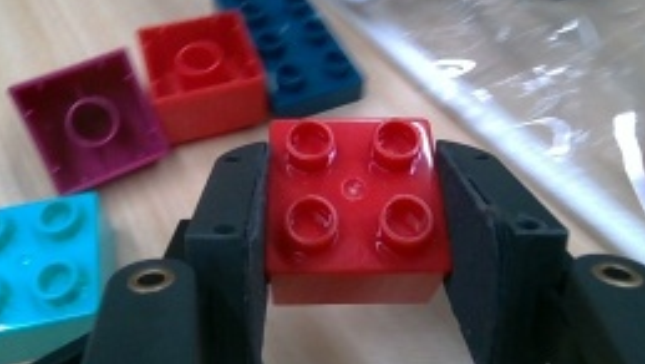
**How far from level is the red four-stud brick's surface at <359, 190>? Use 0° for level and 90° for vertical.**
3°

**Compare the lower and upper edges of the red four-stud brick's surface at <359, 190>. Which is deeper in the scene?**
the upper edge

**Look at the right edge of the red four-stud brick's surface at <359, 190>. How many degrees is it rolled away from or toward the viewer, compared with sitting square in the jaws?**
0°

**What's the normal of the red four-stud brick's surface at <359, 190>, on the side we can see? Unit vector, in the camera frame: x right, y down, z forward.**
[0.03, -0.52, -0.86]

